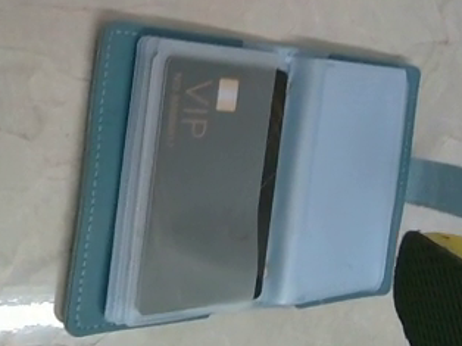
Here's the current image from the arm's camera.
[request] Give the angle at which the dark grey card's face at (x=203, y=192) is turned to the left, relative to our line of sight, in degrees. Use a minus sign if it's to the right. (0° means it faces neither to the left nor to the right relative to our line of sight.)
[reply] -35
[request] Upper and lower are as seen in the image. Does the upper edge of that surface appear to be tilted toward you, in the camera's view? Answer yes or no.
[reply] yes
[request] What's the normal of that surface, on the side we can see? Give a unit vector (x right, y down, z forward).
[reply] x=0.59, y=0.24, z=-0.77
